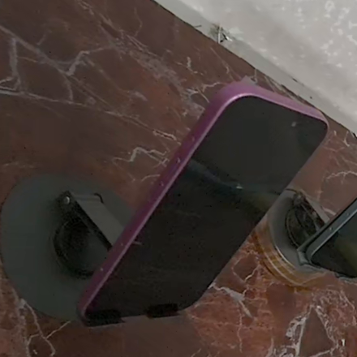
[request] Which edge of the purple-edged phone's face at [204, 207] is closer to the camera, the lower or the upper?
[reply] the upper edge
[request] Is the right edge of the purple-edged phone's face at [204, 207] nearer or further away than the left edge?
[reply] further away
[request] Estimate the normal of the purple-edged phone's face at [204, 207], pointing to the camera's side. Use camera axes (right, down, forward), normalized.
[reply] (0.41, 0.68, -0.60)
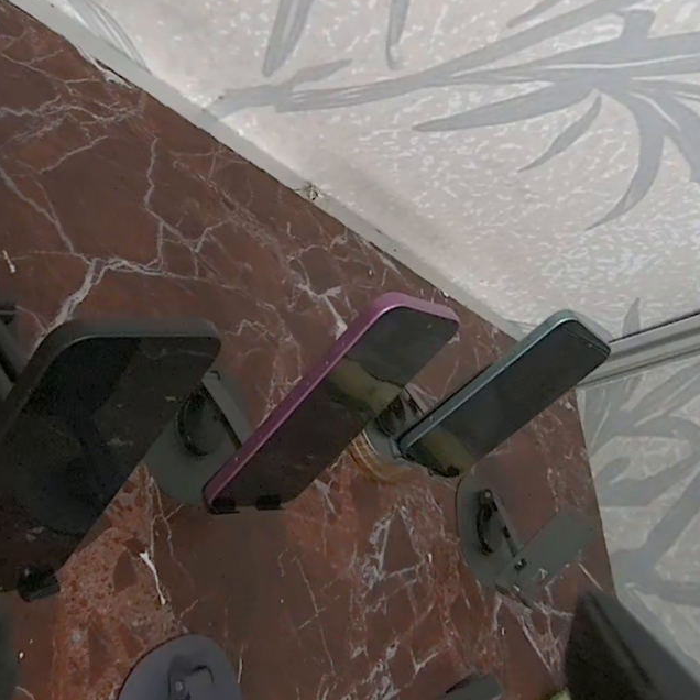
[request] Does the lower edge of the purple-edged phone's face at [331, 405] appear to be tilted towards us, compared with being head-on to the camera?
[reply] nope
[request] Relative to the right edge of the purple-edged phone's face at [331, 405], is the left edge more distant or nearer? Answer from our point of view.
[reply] nearer
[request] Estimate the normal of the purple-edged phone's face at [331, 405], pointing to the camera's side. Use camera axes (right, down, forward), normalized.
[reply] (0.48, 0.75, -0.46)
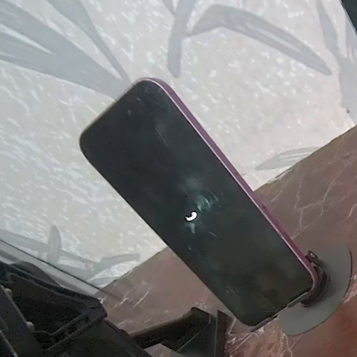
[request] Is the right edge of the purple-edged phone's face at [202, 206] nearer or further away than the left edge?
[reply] nearer
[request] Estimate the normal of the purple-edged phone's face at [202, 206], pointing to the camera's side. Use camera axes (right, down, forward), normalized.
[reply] (-0.50, 0.23, -0.84)
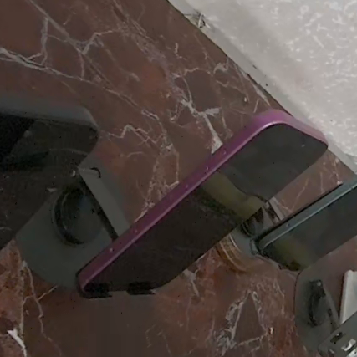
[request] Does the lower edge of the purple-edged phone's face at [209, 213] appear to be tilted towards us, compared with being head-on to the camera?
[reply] nope
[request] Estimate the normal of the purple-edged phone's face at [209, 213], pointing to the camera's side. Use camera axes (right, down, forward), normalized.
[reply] (0.38, 0.80, -0.47)
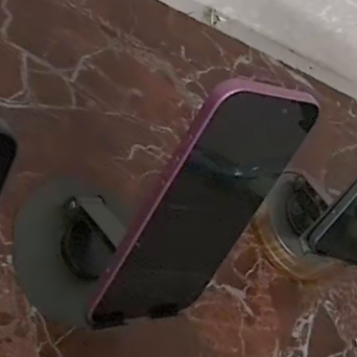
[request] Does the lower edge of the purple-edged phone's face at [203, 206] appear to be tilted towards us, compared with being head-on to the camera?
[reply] nope
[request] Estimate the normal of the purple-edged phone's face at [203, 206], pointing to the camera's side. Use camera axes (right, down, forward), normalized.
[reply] (0.45, 0.68, -0.58)
